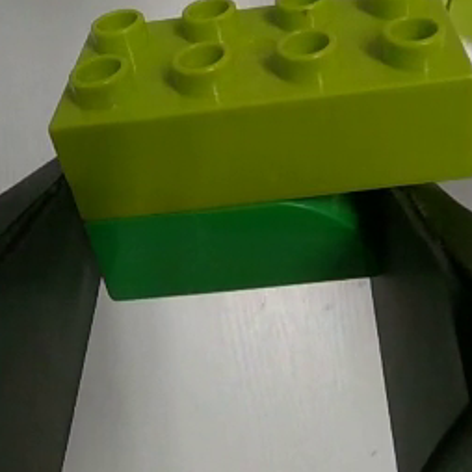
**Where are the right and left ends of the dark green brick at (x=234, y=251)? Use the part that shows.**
(x=378, y=237) and (x=87, y=264)

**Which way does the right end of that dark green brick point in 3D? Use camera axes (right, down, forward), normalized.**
[0.99, -0.09, -0.11]

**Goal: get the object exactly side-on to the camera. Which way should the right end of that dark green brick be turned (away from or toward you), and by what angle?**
Turn it 7 degrees away from me.

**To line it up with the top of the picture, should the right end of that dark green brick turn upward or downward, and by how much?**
Turn it 5 degrees down.

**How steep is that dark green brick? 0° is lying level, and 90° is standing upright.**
13 degrees.

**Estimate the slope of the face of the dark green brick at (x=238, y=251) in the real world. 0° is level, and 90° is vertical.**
48 degrees.

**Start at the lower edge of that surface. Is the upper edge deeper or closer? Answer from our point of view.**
Closer.

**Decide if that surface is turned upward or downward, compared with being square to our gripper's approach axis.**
Up.

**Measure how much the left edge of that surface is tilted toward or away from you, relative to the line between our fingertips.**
2 degrees toward.

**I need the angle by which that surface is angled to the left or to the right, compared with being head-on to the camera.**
0 degrees.

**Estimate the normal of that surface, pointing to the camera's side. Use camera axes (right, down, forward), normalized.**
[-0.01, 0.74, -0.67]

